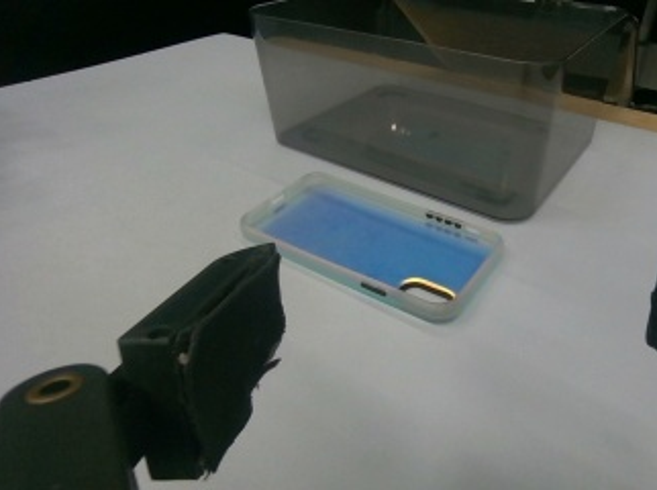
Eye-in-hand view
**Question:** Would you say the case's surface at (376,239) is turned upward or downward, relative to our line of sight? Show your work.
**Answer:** Normal (right, down, forward): x=-0.12, y=-0.78, z=-0.62
Result: Up.

